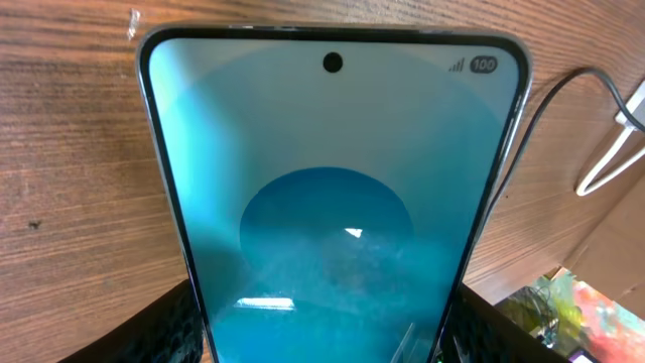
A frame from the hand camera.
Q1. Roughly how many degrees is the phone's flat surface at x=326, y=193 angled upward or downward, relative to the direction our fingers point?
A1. downward by 2°

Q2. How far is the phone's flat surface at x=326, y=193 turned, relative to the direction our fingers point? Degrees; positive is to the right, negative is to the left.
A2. 0

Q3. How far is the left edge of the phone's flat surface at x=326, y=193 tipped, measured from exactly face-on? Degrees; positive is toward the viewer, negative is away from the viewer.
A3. 0

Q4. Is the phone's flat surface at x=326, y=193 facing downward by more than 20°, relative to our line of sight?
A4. yes

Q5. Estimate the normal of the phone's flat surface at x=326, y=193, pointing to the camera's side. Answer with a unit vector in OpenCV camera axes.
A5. [-0.01, 0.47, -0.88]

